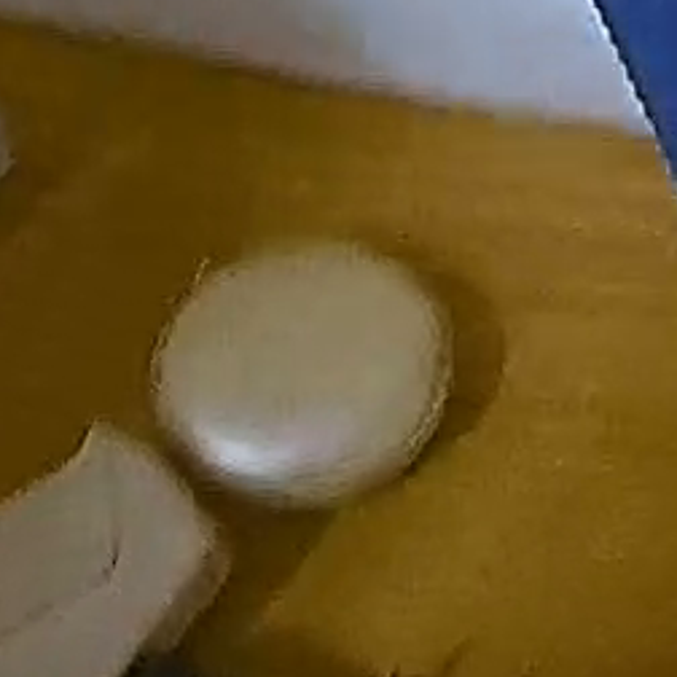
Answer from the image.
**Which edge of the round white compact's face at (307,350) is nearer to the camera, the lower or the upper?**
Lower

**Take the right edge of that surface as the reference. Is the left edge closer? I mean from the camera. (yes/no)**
No

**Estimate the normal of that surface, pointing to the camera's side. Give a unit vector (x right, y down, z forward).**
[-0.12, -0.39, -0.91]

